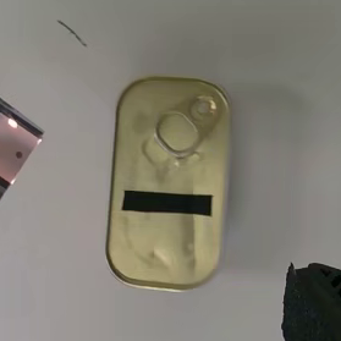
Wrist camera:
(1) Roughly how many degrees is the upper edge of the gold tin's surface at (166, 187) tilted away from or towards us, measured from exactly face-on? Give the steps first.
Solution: Normal (right, down, forward): [-0.07, -0.10, -0.99]
Result: away by 4 degrees
